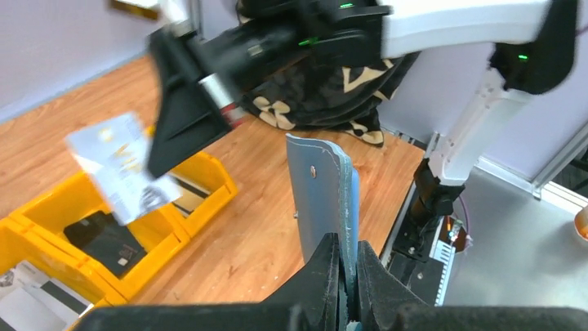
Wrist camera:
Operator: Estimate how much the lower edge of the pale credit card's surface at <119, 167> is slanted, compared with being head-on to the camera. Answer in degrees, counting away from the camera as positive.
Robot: -5
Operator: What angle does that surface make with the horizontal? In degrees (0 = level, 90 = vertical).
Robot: 40°
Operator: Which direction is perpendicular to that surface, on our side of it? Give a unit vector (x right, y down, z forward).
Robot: x=0.44, y=-0.09, z=-0.89
